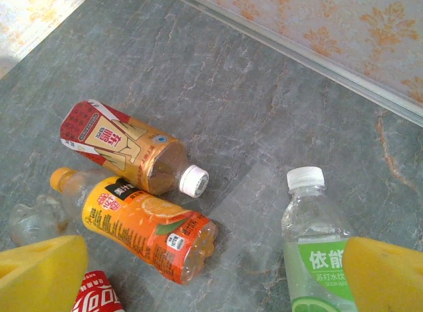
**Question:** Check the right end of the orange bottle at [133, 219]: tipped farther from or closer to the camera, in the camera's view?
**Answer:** Closer to the camera.

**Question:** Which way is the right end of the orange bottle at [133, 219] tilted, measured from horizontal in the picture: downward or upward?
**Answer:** Downward.

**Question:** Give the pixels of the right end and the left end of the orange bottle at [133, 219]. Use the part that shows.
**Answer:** [208, 261] and [52, 174]

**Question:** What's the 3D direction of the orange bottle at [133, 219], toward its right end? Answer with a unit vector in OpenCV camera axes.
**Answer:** [0.86, 0.31, -0.41]

